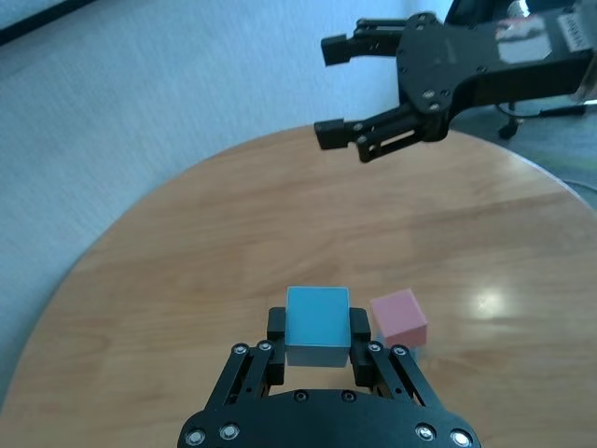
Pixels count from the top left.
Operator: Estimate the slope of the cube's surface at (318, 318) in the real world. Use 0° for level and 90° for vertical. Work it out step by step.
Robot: Normal (right, down, forward): [-0.05, -0.66, -0.75]
Up: [-0.24, -0.69, -0.68]
Result: 12 deg
